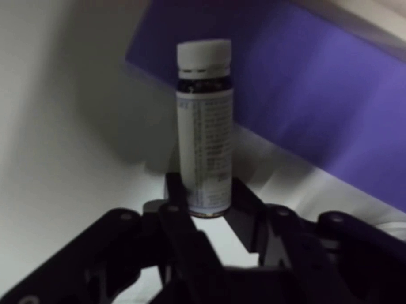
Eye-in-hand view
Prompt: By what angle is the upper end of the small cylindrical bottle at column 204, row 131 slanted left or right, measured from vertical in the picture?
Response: 2° left

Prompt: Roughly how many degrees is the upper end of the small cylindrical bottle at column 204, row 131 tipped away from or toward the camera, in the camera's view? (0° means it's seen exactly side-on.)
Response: 15° toward

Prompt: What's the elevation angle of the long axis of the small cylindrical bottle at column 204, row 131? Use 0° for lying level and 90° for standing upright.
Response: 2°

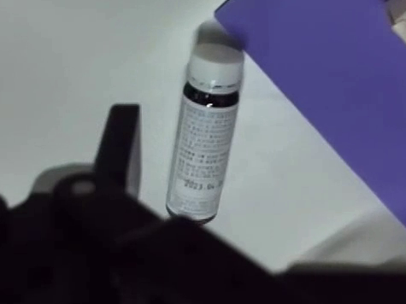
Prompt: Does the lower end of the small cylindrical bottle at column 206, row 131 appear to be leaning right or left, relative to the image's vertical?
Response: left

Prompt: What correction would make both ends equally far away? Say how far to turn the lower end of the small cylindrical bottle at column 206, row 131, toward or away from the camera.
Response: turn it 32° toward the camera

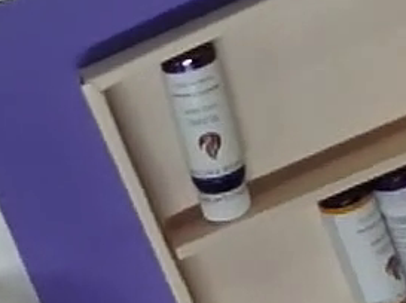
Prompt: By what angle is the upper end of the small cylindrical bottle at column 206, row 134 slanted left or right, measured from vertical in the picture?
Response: 14° left

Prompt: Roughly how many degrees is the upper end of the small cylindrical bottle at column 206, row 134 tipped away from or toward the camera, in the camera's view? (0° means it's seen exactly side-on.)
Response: 20° toward

